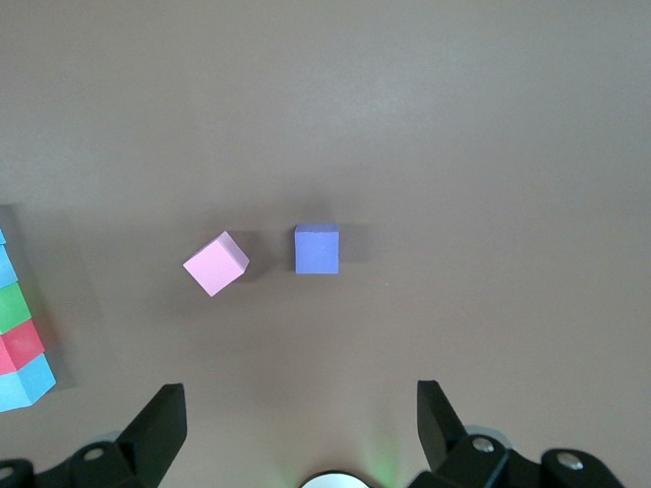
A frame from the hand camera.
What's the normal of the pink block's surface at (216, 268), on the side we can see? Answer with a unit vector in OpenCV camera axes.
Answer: (0.04, 0.22, -0.98)
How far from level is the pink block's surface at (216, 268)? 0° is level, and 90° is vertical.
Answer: 2°
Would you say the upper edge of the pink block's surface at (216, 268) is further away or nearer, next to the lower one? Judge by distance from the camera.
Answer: nearer
